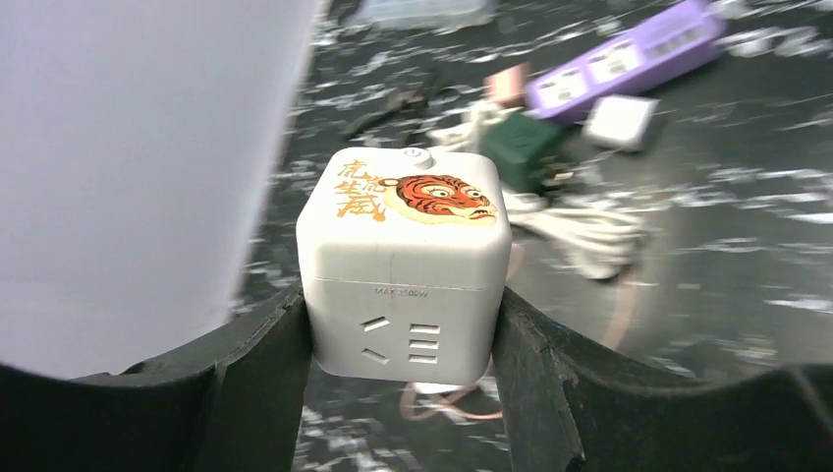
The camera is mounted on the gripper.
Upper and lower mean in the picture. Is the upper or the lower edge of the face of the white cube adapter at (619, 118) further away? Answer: upper
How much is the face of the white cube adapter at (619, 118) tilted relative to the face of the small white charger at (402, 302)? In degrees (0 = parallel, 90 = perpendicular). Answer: 52 degrees
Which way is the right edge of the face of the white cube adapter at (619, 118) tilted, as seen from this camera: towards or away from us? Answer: towards
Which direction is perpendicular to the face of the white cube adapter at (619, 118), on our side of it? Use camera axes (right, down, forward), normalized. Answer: [-0.58, -0.21, -0.79]
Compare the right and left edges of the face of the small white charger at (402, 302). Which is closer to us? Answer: right
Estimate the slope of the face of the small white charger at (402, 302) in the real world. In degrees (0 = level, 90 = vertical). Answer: 54 degrees
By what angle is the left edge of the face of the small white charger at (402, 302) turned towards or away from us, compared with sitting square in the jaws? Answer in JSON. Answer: {"direction": "away", "degrees": 6}
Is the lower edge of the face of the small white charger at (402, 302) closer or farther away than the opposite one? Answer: farther away
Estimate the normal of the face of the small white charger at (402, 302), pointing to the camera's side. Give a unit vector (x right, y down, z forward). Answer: [-0.08, 0.50, -0.86]
